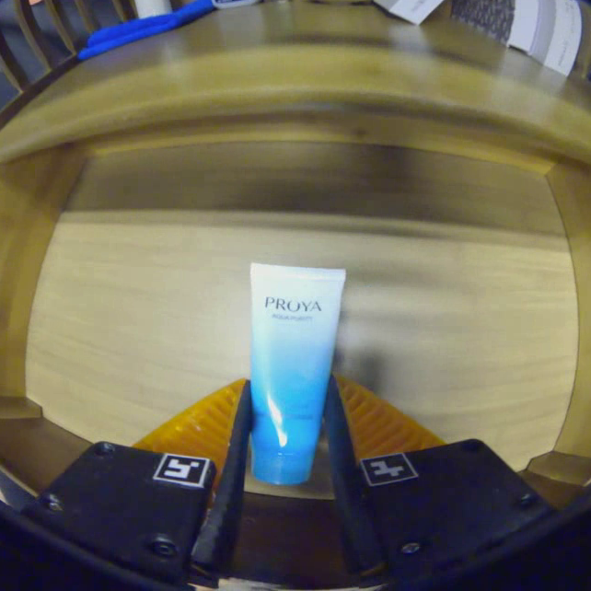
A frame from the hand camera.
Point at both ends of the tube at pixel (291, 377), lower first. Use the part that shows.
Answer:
(276, 485) and (304, 266)
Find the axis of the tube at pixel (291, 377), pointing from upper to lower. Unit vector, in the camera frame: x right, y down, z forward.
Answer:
x=-0.10, y=0.99, z=0.03
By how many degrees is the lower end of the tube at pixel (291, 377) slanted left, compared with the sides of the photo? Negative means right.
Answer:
7
